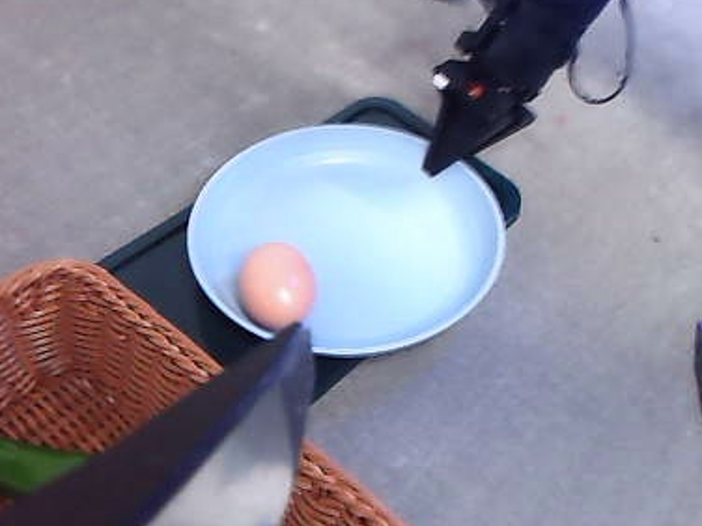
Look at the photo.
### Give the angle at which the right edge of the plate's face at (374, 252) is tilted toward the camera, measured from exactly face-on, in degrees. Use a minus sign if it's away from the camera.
-2

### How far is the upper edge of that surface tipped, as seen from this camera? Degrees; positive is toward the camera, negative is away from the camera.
-37

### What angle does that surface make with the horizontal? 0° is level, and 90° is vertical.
0 degrees.

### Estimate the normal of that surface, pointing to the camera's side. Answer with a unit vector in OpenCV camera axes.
[0.00, -0.59, -0.81]

